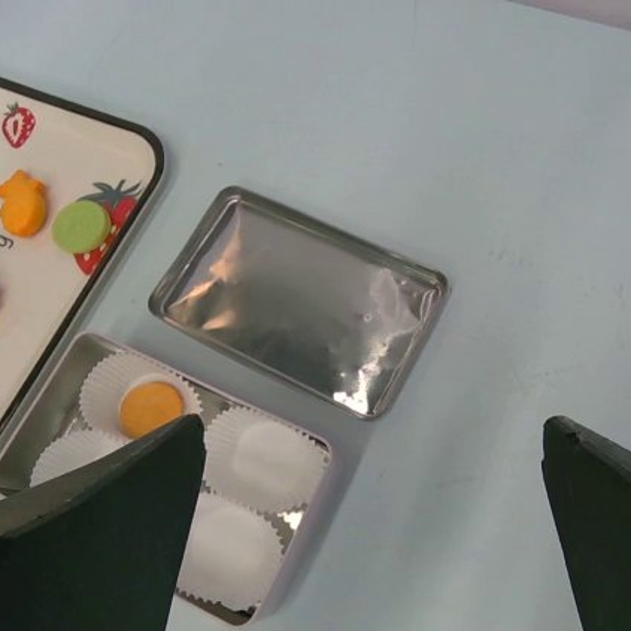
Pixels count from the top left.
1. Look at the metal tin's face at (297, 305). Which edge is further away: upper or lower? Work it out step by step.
Normal (right, down, forward): x=-0.19, y=-0.37, z=-0.91
Result: The upper edge
